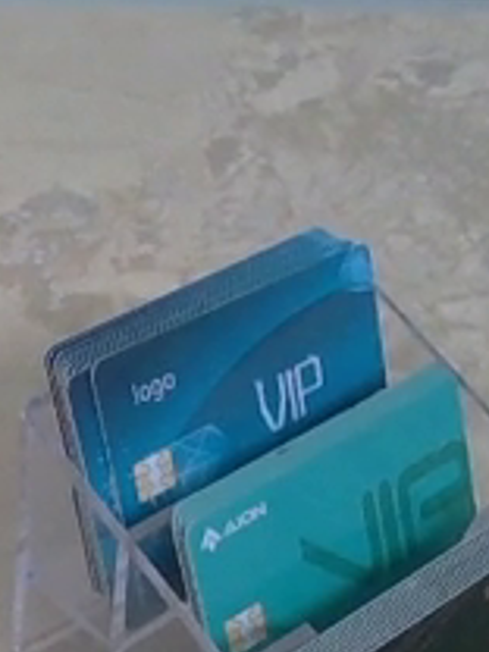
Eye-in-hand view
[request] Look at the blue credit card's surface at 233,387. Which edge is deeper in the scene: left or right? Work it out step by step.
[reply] Normal (right, down, forward): x=0.75, y=-0.04, z=-0.66
Result: right
